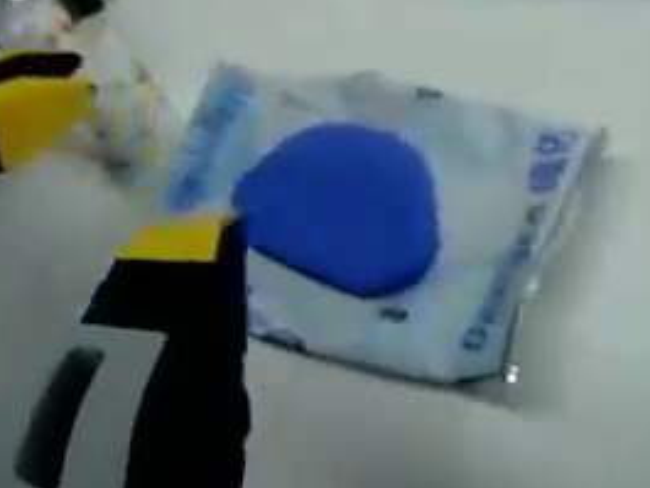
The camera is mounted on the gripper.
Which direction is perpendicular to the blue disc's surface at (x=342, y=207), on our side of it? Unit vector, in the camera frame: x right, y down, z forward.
(-0.54, -0.38, -0.76)

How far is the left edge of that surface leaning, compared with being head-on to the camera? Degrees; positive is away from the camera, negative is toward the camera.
34

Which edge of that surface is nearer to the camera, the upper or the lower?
The lower edge.

